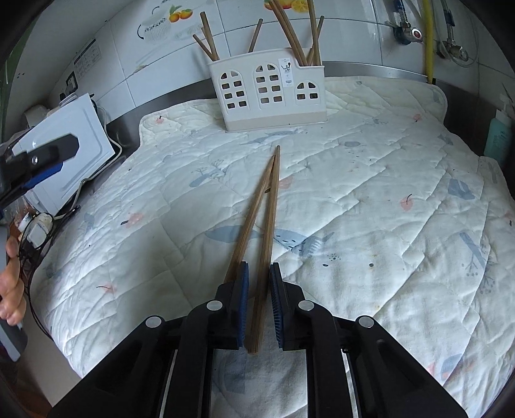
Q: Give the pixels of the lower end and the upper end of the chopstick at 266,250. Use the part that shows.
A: 252,353 and 278,145
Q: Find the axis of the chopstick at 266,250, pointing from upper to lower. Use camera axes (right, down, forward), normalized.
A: x=-0.13, y=0.67, z=-0.73
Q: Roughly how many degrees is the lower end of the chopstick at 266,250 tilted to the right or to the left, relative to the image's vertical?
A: 7° left
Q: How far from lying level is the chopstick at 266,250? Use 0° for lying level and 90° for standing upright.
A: 0°
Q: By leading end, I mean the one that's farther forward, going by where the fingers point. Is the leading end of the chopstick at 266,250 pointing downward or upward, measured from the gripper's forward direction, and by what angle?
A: 31° up
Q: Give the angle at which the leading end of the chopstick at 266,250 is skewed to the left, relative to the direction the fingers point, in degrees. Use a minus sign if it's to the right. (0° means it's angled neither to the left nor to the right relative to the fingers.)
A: -9
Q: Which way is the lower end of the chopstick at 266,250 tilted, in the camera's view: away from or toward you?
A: toward
